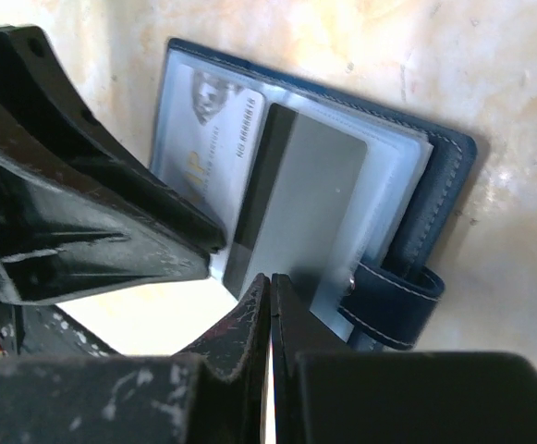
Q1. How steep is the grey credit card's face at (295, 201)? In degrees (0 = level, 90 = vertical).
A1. 4°

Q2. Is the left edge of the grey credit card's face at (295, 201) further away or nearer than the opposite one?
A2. further away

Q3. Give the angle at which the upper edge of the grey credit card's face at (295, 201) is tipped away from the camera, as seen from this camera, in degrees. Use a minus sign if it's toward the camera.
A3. -4

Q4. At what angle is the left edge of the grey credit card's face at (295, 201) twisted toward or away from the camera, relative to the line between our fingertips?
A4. 43° away from the camera

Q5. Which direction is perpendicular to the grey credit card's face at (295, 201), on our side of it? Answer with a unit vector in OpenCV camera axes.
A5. x=-0.70, y=0.09, z=-0.71

